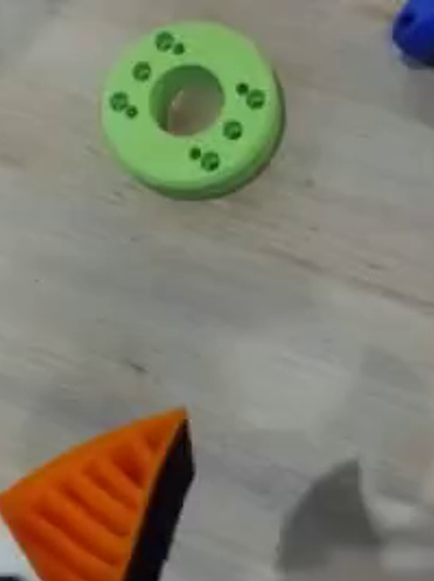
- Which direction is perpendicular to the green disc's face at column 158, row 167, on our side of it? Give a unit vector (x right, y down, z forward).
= [-0.24, -0.23, -0.94]
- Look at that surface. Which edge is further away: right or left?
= Left
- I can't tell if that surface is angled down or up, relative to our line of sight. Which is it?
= Up
